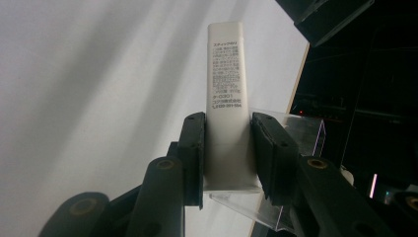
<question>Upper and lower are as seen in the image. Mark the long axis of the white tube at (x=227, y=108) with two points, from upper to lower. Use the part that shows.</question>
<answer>(x=224, y=23) and (x=230, y=191)</answer>
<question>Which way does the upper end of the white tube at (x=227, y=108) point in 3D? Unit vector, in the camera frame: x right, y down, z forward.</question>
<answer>x=-0.01, y=-0.95, z=0.31</answer>
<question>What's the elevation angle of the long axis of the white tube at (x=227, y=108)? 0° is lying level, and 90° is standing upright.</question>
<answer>21°</answer>
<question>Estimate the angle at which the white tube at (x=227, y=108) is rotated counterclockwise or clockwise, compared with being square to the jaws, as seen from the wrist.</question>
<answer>1° counterclockwise</answer>
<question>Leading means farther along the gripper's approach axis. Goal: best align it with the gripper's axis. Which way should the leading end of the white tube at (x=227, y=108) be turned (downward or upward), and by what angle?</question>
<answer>turn it 54° downward</answer>
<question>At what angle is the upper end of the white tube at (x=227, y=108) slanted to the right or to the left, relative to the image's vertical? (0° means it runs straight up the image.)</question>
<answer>2° to the left</answer>
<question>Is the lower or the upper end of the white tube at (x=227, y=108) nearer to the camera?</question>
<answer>the lower end</answer>
